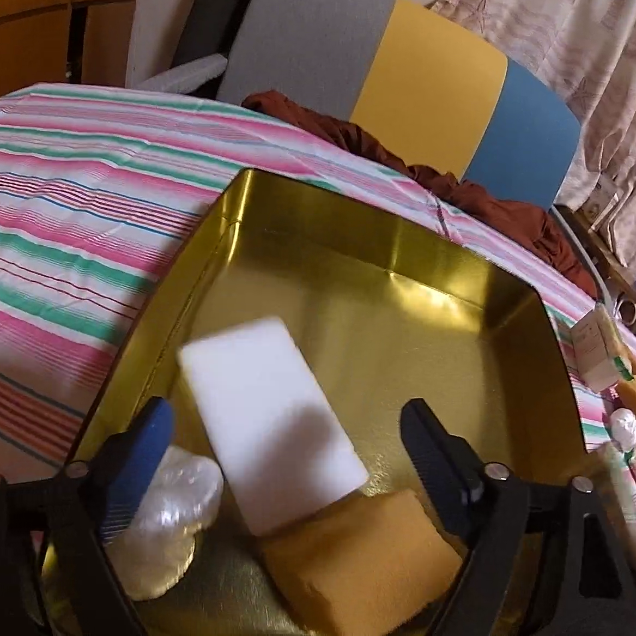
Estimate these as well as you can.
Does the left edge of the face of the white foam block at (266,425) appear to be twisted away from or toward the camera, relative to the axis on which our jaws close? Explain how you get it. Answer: Normal (right, down, forward): (0.32, -0.62, -0.72)
Line between the fingertips: (0.99, 0.00, 0.11)
Result: toward the camera
